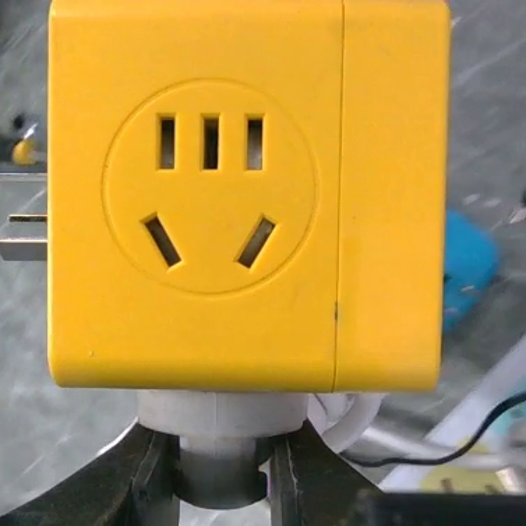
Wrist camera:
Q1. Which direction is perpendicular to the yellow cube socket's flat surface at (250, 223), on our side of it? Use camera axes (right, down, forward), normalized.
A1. [-0.02, -0.05, -1.00]

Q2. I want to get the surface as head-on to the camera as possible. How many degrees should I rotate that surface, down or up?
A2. turn it 6° down

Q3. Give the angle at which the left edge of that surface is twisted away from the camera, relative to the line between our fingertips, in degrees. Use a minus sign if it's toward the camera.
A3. 1

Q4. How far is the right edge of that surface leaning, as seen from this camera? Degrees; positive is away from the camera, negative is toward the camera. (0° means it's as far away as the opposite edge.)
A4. -2

